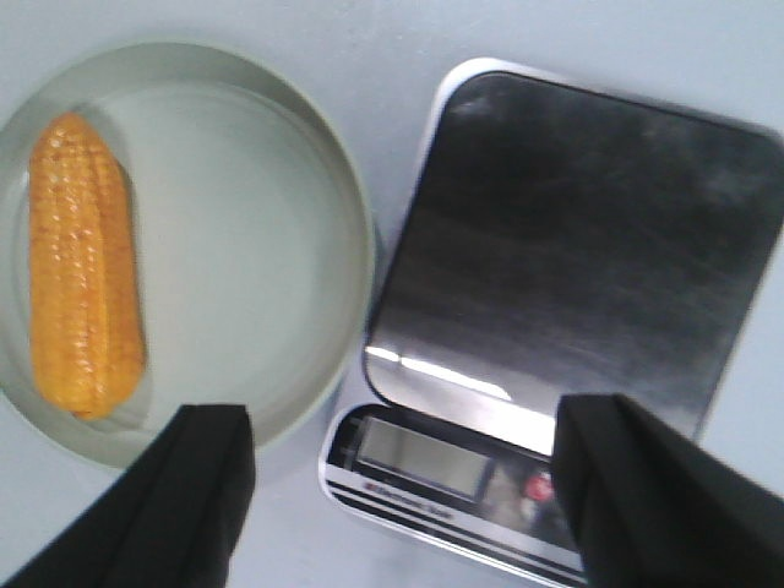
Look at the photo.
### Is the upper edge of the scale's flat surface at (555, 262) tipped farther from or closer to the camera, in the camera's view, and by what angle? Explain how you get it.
Normal (right, down, forward): x=-0.12, y=0.08, z=-0.99
Result: closer by 2°

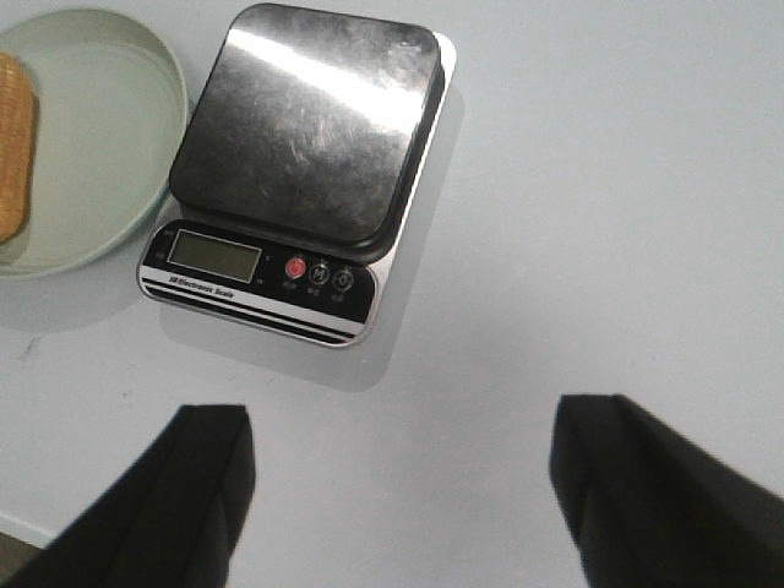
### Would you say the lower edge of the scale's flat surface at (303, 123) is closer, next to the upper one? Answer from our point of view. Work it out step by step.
Normal (right, down, forward): x=-0.15, y=-0.27, z=-0.95
Result: yep

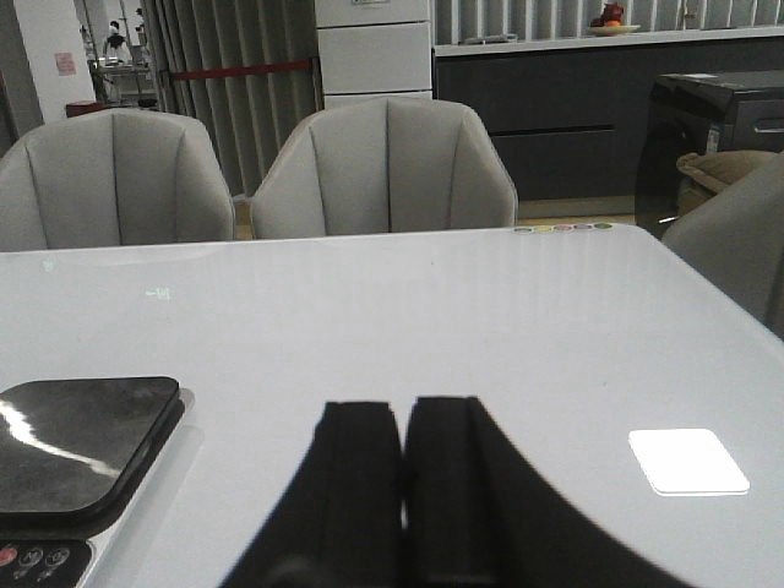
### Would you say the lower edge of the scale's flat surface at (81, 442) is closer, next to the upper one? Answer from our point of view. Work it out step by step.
Normal (right, down, forward): x=-0.06, y=-0.91, z=-0.40
Result: yep

